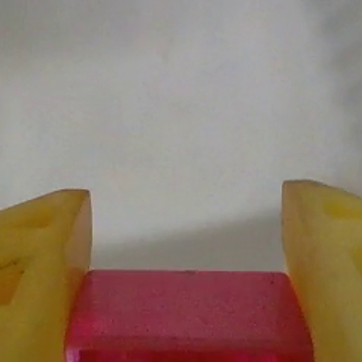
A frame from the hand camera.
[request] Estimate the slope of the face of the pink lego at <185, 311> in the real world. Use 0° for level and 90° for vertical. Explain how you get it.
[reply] Normal (right, down, forward): [0.03, -0.86, -0.51]
Up: [0.20, -0.09, -0.98]
Result: 55 degrees.
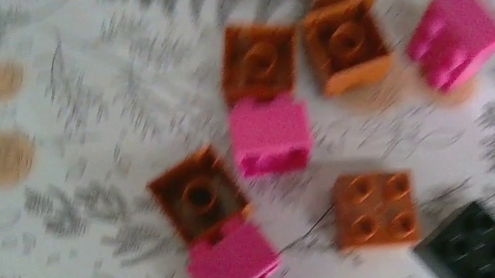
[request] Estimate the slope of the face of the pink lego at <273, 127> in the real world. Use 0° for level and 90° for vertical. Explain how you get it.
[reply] Normal (right, down, forward): [-0.07, -0.40, -0.91]
Up: [-0.07, -0.39, -0.92]
Result: 1 degree.
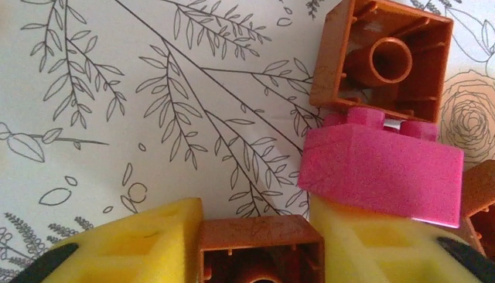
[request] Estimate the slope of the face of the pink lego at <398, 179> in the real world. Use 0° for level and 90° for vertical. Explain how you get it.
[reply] Normal (right, down, forward): [0.10, 0.06, -0.99]
Up: [0.13, 0.07, -0.99]
Result: 2 degrees.
